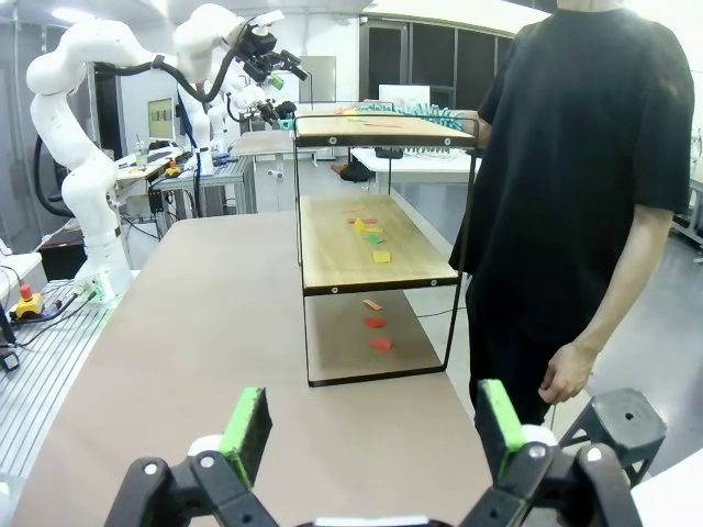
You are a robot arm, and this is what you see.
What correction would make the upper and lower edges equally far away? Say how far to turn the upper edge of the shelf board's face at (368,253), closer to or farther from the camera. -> Turn it 64 degrees closer to the camera.
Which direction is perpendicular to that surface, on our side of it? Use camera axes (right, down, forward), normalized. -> (-0.04, -0.89, -0.46)
